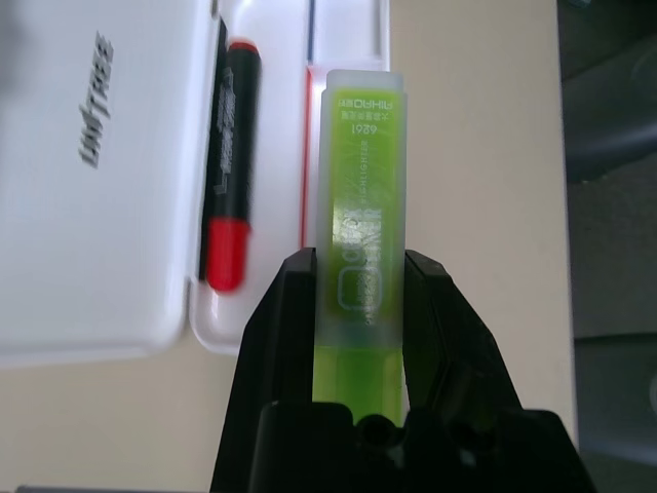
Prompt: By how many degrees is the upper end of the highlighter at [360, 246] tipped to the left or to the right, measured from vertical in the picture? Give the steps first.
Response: Ends: upper [365, 69]; lower [355, 422]
Result: right by 2 degrees

